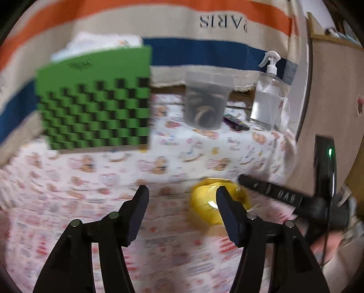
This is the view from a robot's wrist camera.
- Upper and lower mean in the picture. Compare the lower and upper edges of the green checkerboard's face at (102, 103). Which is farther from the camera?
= lower
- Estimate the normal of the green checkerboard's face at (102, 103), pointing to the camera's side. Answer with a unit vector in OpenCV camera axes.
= (0.25, 0.52, -0.82)
